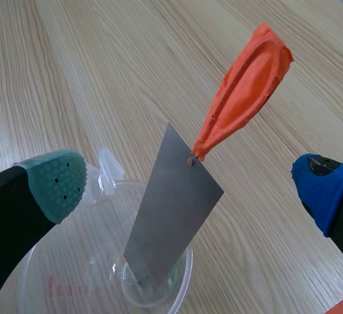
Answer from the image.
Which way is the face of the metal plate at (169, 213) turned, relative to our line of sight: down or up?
down
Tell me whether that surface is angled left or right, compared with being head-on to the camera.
left
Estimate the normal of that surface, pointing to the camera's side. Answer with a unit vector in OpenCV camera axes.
[-0.81, 0.24, -0.53]
